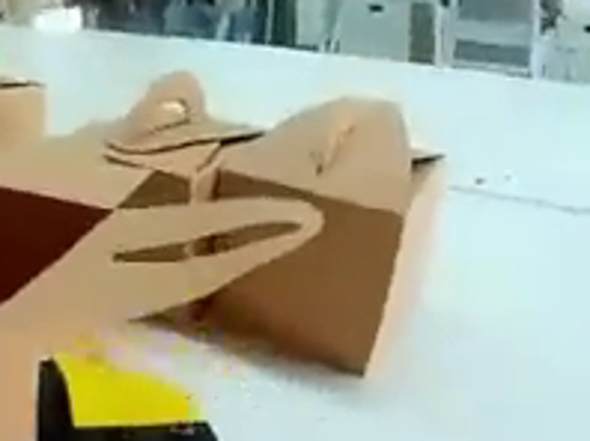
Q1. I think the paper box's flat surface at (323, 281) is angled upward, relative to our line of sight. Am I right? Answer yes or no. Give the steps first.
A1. Normal (right, down, forward): x=-0.41, y=0.33, z=-0.85
Result: No

